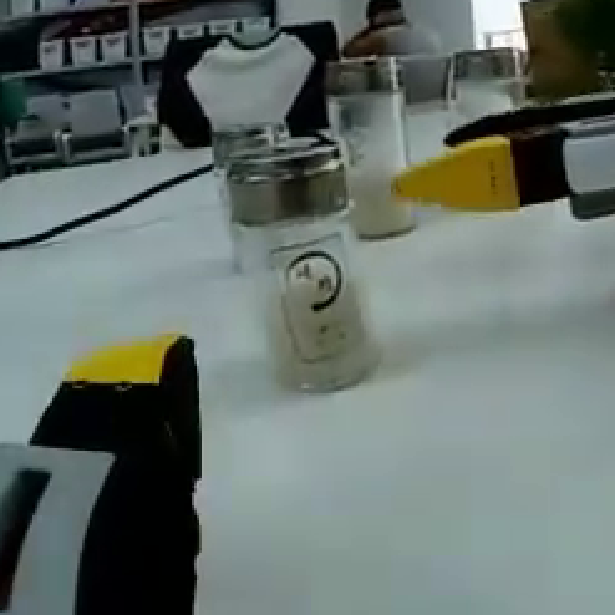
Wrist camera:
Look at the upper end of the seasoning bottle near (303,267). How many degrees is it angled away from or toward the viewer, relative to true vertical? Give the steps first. Ends: upper (281,142); lower (334,390)
Axis, lower to upper (right, down, forward): x=-0.19, y=-0.91, z=-0.36
Up: x=-0.18, y=-0.90, z=-0.41
Result: 3 deg away
